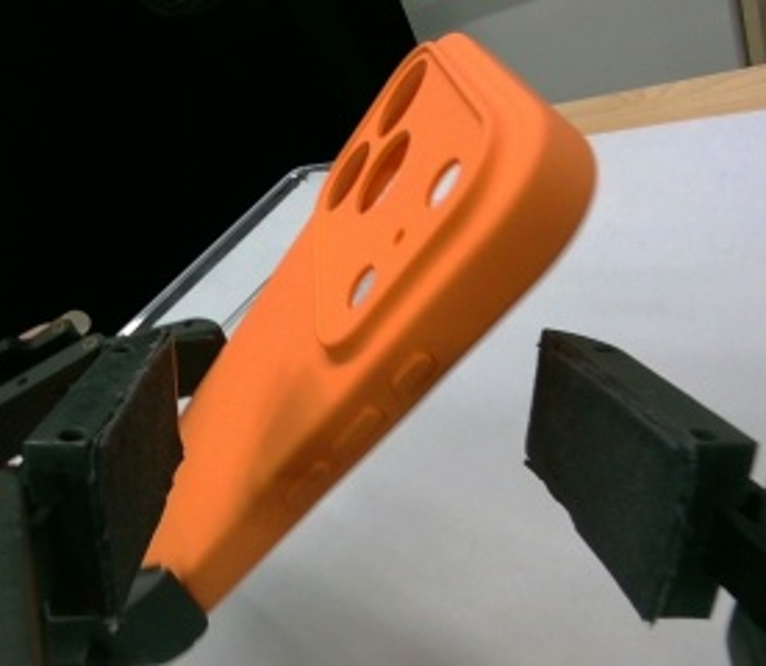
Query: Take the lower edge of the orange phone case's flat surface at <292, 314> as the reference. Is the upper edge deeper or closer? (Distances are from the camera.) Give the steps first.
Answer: Normal (right, down, forward): [-0.81, -0.39, -0.44]
Result: Deeper
